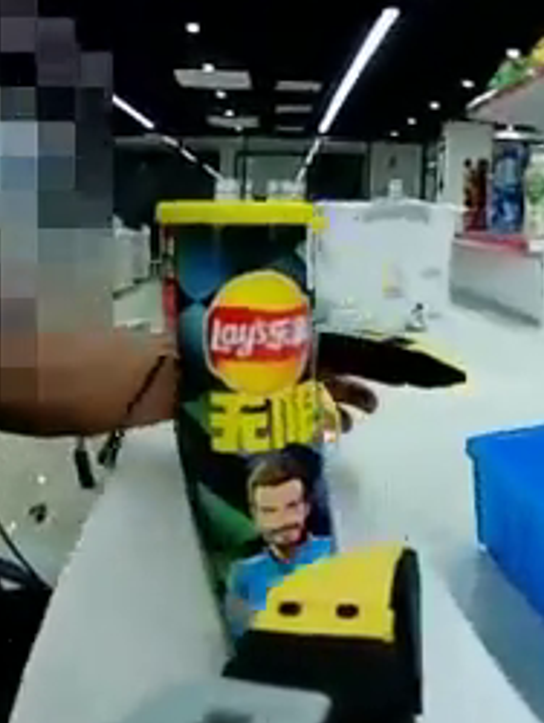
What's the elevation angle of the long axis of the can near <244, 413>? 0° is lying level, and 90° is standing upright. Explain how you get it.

Ends: upper <246, 199>; lower <274, 625>
Axis, lower to upper (right, down, forward): (0.00, -0.97, -0.23)
Up: (-0.05, -0.97, -0.22)
Result: 87°

